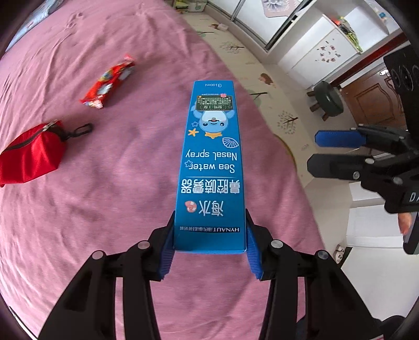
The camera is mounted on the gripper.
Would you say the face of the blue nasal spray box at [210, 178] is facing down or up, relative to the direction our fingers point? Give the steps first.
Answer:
Normal (right, down, forward): (-0.03, -0.46, -0.89)
Fingers: (-0.01, -0.24, 0.97)
Result: Up
